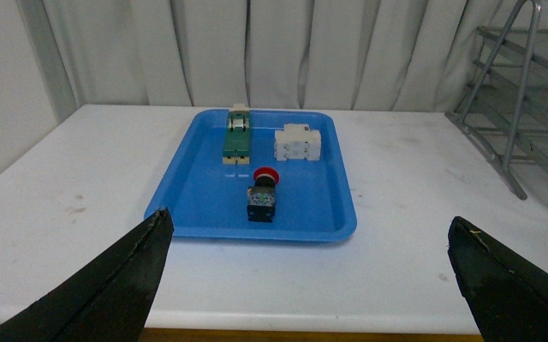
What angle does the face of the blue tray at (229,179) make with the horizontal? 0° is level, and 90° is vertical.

0°.

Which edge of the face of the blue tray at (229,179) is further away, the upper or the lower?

Upper.

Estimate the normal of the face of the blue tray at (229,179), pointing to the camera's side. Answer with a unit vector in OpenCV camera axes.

[0.01, -0.80, -0.60]

